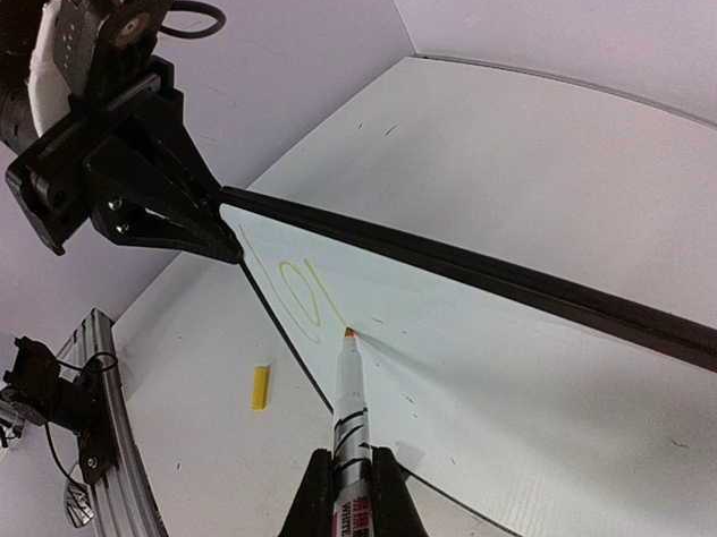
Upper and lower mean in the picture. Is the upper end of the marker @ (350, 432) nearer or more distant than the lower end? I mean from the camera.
More distant

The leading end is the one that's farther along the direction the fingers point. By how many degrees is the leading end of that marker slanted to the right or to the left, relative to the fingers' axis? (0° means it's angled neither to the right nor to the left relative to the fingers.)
1° left

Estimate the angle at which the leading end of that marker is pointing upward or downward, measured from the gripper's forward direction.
3° down

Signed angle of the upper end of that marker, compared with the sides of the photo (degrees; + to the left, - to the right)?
1

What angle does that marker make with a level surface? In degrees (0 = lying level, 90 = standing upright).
25°

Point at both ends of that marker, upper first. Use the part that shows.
(349, 327) and (351, 536)

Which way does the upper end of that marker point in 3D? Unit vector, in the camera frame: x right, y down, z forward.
x=-0.02, y=-0.40, z=0.92

